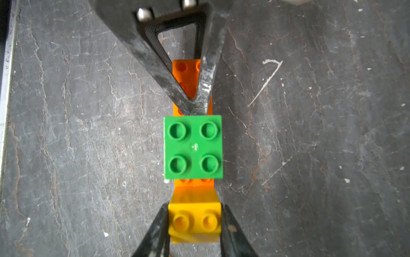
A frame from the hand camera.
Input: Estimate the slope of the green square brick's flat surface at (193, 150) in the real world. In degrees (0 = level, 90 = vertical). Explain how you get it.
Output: Normal (right, down, forward): (0.11, -0.03, -0.99)
Up: (0.07, -0.07, -1.00)
Result: 3 degrees.
